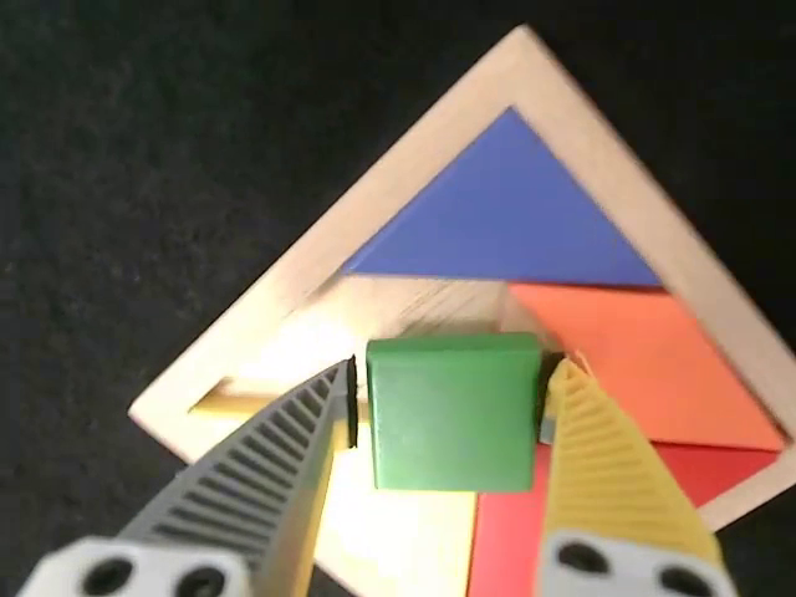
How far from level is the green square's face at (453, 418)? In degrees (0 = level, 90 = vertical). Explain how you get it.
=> Normal (right, down, forward): (0.05, 0.34, -0.94)
Up: (-0.01, 0.36, -0.93)
Result: 3°.
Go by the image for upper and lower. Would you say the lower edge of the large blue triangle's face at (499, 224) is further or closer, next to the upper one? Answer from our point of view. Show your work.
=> Normal (right, down, forward): (-0.03, 0.45, -0.89)
Result: Further.
